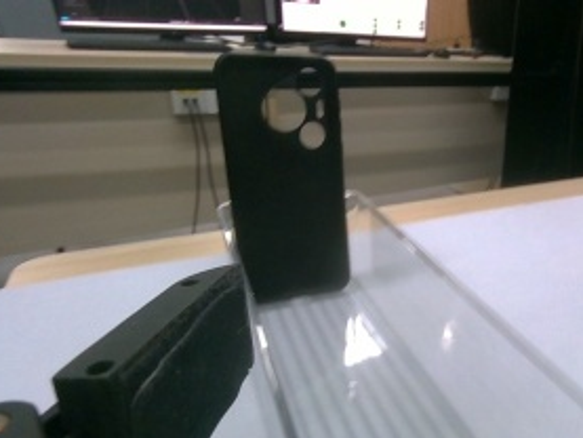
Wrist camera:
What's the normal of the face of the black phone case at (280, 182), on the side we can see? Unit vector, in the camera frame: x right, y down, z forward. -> x=0.17, y=0.24, z=-0.96
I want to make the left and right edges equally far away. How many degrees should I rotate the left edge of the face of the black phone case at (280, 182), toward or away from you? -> Turn it away from me by 8°
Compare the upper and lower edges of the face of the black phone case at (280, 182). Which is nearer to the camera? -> Upper
